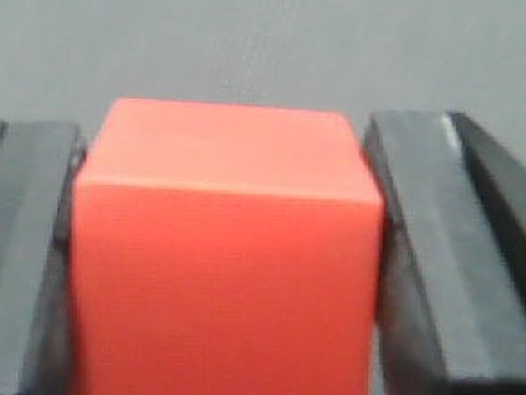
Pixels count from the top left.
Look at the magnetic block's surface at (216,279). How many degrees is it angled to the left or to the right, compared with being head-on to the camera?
0°
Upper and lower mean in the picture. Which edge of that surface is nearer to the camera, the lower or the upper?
Upper
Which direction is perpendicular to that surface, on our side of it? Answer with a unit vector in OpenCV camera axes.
x=0.05, y=0.38, z=-0.92
